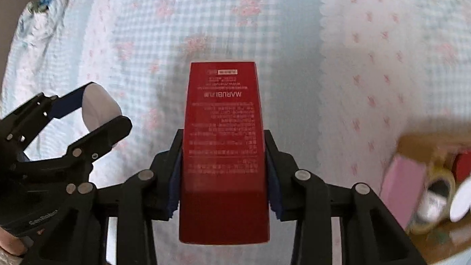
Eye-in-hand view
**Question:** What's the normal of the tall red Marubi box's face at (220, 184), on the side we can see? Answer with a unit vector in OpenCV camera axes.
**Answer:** (0.02, -0.29, -0.96)

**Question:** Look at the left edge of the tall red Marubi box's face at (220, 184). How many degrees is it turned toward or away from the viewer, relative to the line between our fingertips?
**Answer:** 3° away.

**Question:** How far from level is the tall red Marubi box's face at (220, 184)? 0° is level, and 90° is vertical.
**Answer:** 30°.

